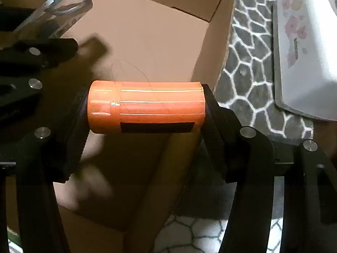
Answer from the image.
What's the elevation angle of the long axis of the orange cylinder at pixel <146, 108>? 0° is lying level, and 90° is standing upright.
3°
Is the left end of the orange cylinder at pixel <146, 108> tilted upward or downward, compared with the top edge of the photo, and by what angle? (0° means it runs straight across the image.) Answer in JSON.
{"direction": "up", "degrees": 1}
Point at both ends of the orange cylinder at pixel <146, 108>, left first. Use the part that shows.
<87, 106> and <204, 108>
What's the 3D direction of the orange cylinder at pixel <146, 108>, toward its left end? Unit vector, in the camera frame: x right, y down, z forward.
(-0.99, 0.01, -0.15)
